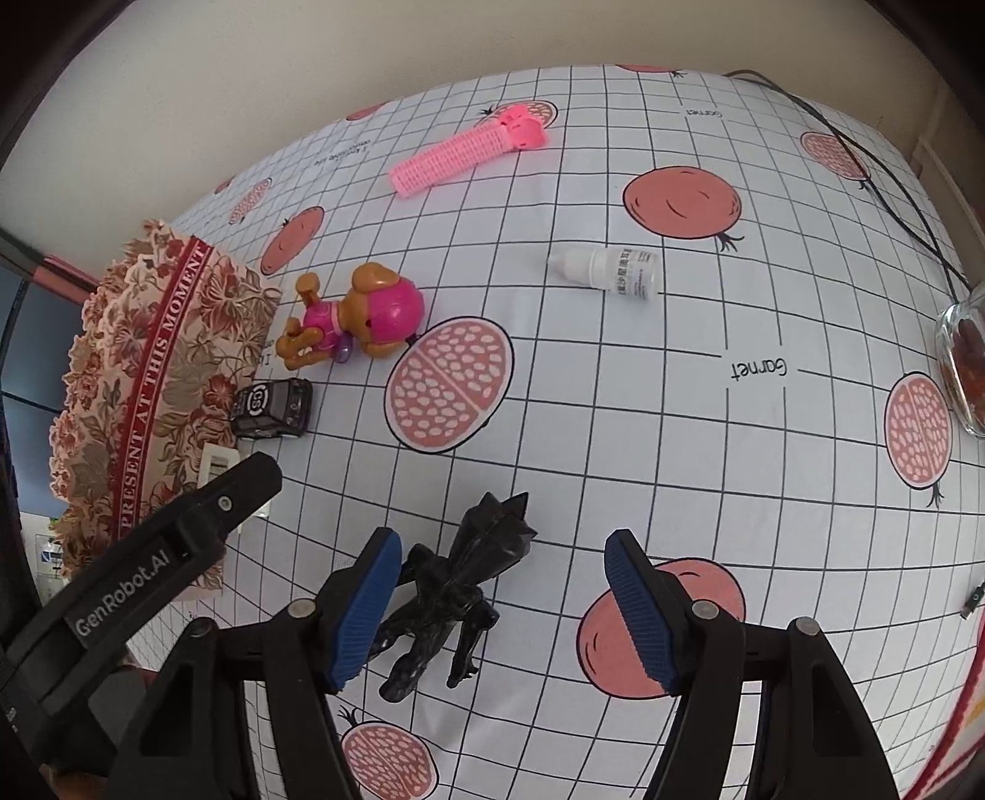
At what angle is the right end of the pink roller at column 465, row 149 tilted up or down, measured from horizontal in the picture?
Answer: 25 degrees up
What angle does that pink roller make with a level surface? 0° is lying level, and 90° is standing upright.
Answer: 2 degrees
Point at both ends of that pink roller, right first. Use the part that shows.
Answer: column 540, row 118 and column 393, row 188
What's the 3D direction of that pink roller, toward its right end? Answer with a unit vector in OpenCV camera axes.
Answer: [0.89, -0.41, -0.20]
